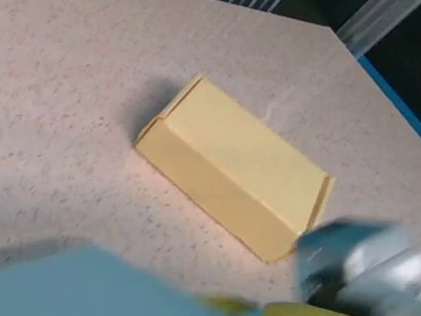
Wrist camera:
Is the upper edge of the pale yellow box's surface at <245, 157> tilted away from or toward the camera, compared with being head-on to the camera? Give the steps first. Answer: Normal (right, down, forward): x=0.57, y=-0.59, z=-0.57
Result: Away.
